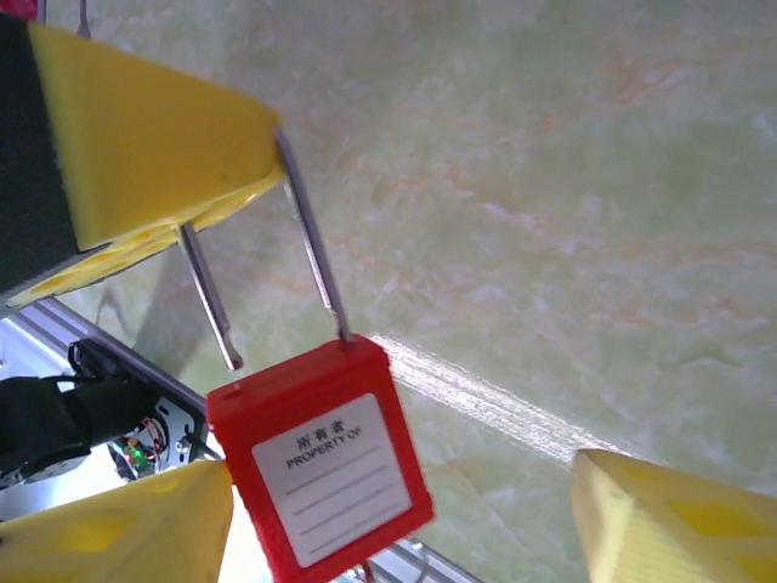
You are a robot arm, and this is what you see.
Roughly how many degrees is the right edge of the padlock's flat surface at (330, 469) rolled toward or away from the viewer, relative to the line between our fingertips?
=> 18 degrees away
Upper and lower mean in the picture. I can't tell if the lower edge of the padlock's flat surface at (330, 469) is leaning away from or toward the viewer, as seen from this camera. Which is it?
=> Away
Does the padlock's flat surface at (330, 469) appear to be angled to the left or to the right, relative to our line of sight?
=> Right
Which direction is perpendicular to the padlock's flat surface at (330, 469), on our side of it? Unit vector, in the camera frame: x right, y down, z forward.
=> (0.29, 0.08, -0.95)
